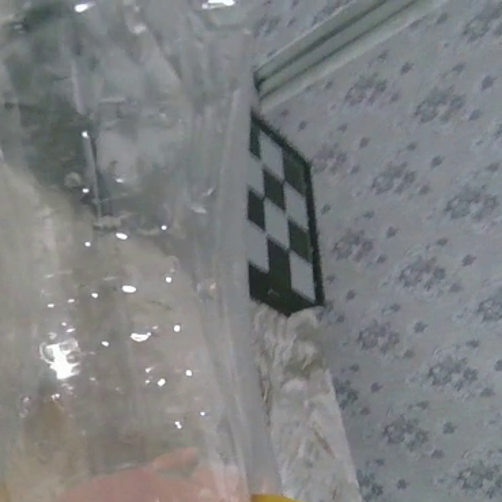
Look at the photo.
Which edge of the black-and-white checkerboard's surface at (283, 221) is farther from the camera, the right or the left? right
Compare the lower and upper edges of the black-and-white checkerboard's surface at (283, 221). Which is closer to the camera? lower
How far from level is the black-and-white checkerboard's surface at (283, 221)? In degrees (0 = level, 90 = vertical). 0°
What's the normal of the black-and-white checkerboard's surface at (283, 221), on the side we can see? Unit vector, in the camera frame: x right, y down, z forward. x=0.82, y=-0.32, z=-0.48
